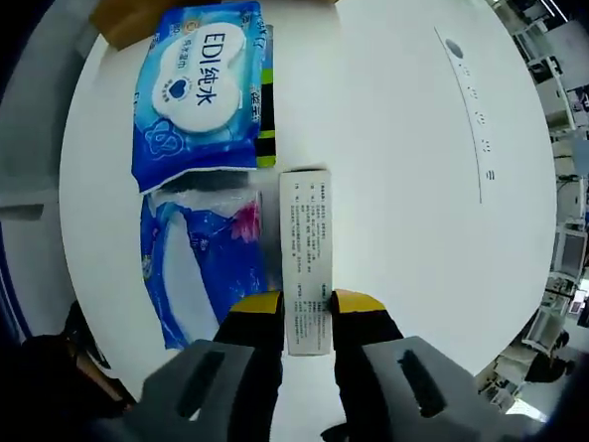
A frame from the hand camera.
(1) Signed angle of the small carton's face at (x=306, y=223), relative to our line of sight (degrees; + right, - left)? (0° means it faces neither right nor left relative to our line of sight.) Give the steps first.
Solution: Normal (right, down, forward): x=-0.10, y=0.09, z=-0.99
Result: -3
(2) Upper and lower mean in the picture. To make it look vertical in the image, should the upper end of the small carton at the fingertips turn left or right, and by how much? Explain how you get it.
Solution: Ends: upper (x=306, y=167); lower (x=306, y=356)
Result: 0 degrees.
